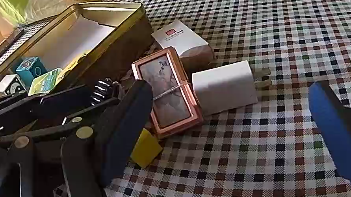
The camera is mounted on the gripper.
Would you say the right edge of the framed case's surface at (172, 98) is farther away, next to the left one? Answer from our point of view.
no
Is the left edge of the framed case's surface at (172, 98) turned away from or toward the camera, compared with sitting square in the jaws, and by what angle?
away by 3 deg
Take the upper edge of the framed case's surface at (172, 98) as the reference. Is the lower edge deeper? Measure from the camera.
no
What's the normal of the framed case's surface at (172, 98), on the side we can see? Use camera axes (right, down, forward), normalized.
[-0.26, -0.22, -0.94]
